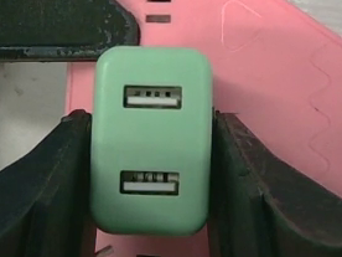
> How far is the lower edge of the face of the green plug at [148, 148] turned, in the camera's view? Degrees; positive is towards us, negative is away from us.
-4
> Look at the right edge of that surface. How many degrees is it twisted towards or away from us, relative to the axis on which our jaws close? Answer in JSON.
{"direction": "towards", "degrees": 3}
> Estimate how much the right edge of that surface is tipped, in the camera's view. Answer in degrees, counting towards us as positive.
4
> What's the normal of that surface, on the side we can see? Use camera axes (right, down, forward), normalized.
(-0.02, 0.04, -1.00)
